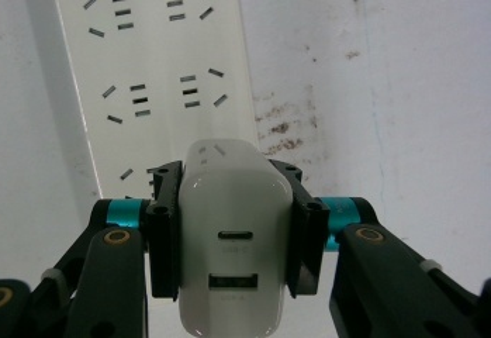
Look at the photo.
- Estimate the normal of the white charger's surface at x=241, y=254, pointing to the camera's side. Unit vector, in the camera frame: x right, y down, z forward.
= (0.19, 0.21, -0.96)
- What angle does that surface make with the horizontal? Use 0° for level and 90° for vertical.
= 3°
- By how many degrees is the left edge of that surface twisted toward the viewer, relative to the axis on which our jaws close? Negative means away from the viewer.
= 1
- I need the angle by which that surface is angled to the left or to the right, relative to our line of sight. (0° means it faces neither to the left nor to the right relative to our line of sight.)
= 11° to the right
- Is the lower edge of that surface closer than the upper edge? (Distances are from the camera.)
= nope
